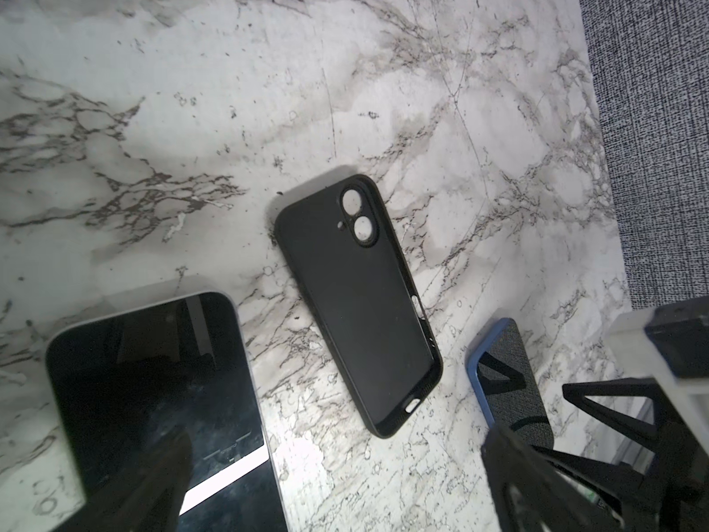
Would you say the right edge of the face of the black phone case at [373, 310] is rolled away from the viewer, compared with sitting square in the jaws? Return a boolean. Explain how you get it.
Normal (right, down, forward): [0.56, -0.08, -0.82]
Line between the fingertips: [1.00, 0.00, 0.08]
Result: true
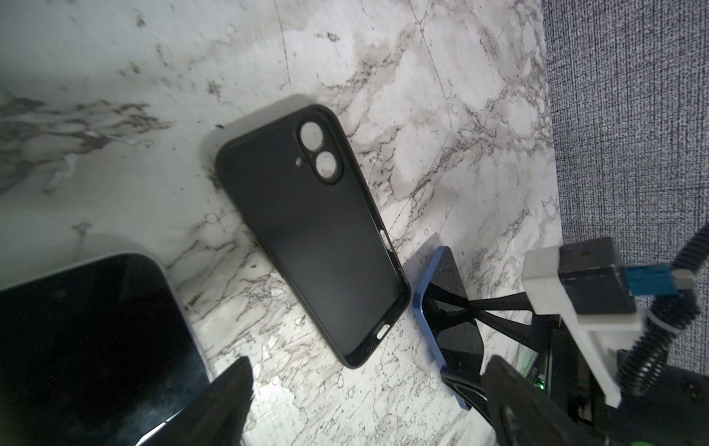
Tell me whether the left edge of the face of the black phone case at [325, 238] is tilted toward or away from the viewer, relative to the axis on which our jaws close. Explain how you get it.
Normal (right, down, forward): [0.59, 0.01, -0.81]
Line between the fingertips: [1.00, 0.00, -0.03]
Result: toward
